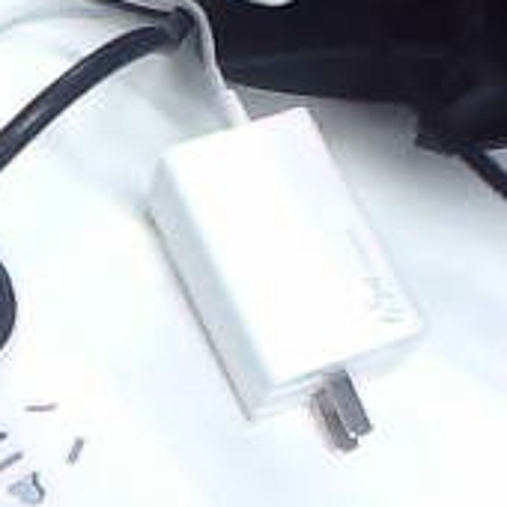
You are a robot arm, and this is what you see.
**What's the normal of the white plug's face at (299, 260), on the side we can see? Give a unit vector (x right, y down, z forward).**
x=0.22, y=-0.43, z=-0.88

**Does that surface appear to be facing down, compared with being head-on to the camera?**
No

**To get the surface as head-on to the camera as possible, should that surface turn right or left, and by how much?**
Turn it left by 16°

